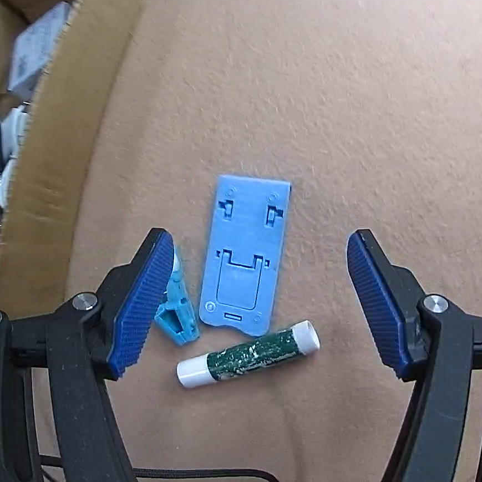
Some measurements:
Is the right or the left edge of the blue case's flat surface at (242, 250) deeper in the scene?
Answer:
The left edge.
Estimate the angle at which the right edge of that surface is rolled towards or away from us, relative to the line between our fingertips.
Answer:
Towards us by 14 degrees.
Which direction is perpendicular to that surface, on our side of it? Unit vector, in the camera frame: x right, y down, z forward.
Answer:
(-0.29, -0.01, -0.96)
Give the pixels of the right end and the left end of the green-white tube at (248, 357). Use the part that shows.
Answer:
(316, 332) and (178, 377)
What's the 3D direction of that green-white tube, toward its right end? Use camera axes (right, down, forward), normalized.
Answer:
(0.88, -0.41, -0.24)
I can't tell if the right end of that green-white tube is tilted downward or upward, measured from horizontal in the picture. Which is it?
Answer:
Upward.
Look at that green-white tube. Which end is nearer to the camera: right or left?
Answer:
The right end.
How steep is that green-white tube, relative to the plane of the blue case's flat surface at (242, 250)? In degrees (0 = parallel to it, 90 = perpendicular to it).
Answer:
1 degree.
